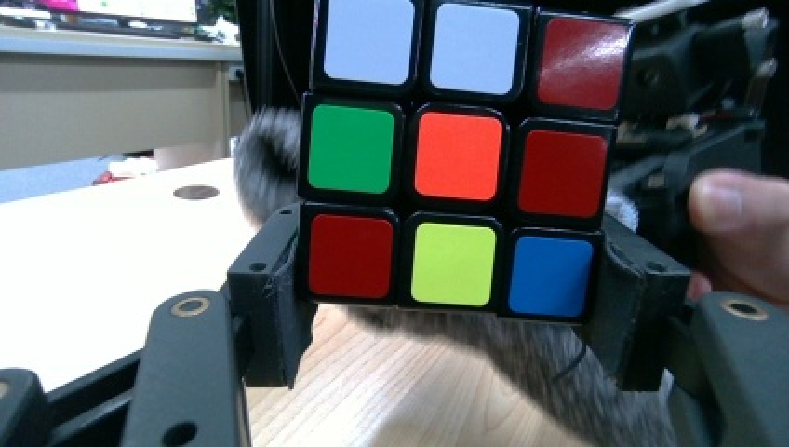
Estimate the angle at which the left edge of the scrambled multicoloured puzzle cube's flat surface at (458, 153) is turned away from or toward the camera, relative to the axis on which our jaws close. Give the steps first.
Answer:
Normal (right, down, forward): [-0.05, 0.13, -0.99]
Line between the fingertips: [1.00, 0.00, 0.00]
Result: Away from the camera by 3°.
